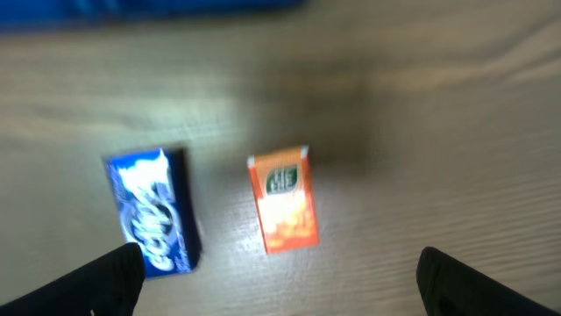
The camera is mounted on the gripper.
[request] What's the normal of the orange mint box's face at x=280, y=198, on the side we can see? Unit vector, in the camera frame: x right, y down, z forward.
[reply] x=0.06, y=0.11, z=-0.99
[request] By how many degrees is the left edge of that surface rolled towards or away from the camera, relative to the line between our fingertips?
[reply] 6 deg towards the camera
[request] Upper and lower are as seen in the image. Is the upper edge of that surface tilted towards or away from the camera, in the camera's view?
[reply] towards the camera
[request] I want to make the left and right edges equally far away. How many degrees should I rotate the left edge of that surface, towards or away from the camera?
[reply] turn it 4 deg away from the camera
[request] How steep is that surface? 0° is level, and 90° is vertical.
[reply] 4 deg
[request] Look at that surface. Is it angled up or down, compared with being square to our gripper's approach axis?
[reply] up
